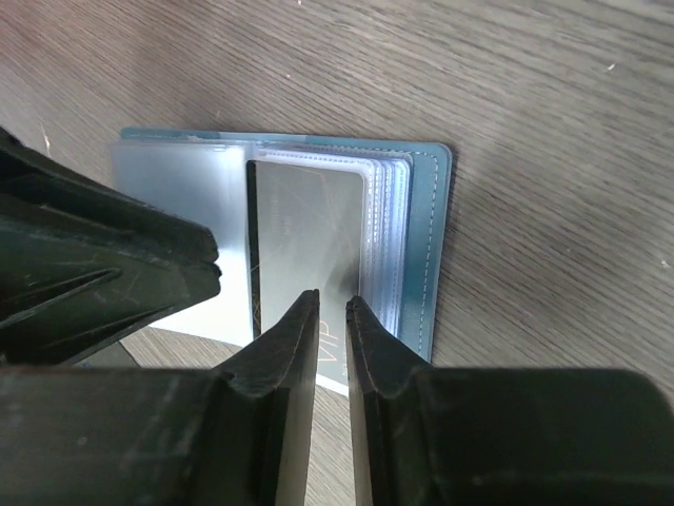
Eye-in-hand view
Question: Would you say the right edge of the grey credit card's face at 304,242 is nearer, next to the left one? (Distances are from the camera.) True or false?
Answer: True

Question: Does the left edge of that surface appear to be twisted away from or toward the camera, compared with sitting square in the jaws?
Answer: Away

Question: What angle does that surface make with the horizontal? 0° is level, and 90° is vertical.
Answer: 3 degrees

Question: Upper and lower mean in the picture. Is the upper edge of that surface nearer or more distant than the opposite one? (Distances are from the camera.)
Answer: Nearer

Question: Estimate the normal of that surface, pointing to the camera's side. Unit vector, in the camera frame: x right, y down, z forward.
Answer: x=-0.53, y=0.26, z=-0.81

